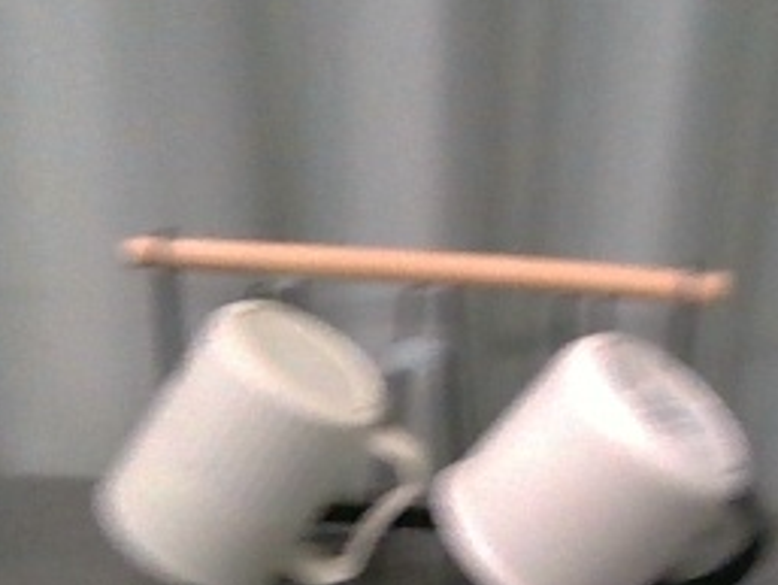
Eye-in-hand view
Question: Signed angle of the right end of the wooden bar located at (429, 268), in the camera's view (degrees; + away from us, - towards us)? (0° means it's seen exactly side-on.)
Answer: -6

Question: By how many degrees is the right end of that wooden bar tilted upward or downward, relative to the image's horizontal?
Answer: down by 4°

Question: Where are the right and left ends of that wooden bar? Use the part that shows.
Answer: (731, 288) and (122, 249)

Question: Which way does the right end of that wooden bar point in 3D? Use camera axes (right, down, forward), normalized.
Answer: x=0.99, y=0.06, z=-0.14

